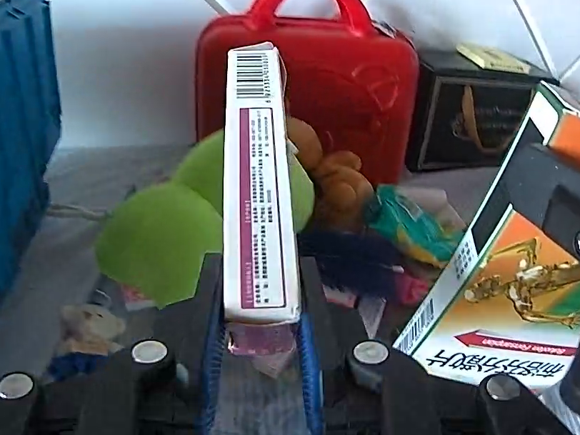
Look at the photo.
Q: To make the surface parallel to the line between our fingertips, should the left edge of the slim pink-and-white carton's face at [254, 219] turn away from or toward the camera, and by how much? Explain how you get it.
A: Normal (right, down, forward): x=0.08, y=-0.55, z=-0.83
Line between the fingertips: x=1.00, y=0.00, z=0.09
Result: 0°
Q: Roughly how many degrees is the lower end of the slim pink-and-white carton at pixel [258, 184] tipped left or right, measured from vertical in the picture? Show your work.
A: Ends: lower [260, 325]; upper [255, 43]
Result: right by 1°
